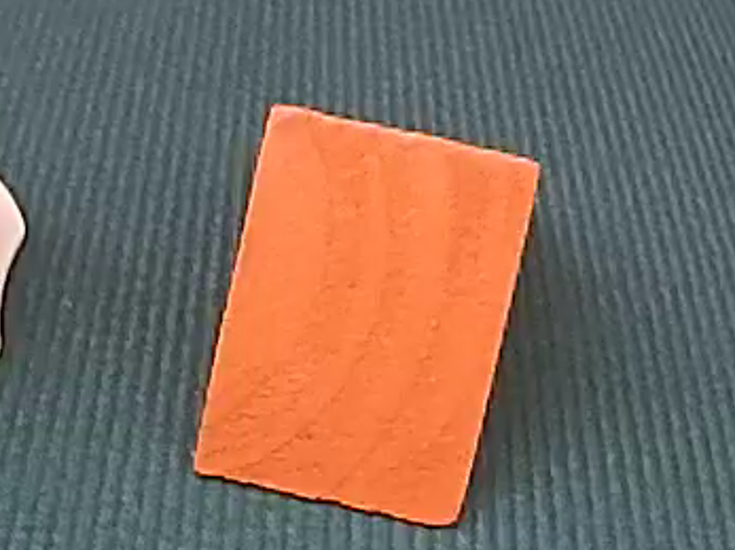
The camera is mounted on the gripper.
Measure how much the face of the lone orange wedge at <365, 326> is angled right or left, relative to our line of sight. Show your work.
Normal (right, down, forward): (-0.02, -0.01, -1.00)
Result: 1° left
